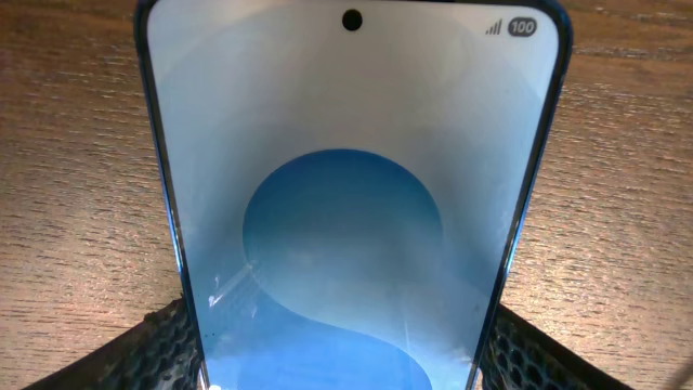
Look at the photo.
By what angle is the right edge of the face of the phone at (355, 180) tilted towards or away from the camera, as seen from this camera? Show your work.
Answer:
Normal (right, down, forward): [-0.04, 0.41, -0.91]
Result: 1 degree towards the camera
